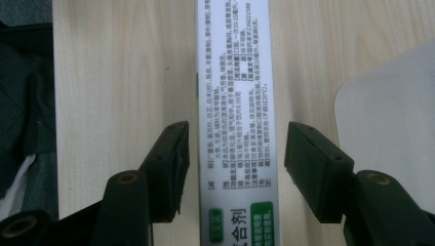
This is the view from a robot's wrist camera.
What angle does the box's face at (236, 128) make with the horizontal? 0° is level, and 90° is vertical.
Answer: 1°
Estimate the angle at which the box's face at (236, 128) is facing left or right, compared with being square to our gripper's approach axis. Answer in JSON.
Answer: {"direction": "right", "degrees": 3}
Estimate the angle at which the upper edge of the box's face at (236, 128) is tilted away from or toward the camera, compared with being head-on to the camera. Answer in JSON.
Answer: {"direction": "away", "degrees": 2}
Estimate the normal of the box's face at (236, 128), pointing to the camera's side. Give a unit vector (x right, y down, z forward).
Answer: [0.05, -0.06, -1.00]
